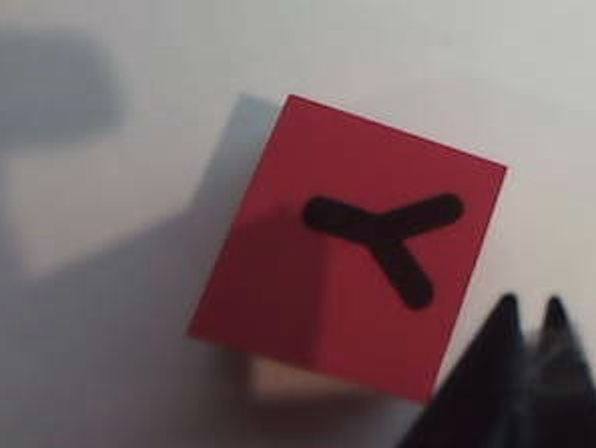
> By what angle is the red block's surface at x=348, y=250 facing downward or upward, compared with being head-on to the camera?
0°
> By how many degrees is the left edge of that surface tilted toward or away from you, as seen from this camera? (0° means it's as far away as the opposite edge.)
0°
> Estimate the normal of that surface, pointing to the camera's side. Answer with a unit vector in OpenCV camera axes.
x=-0.05, y=-0.03, z=-1.00
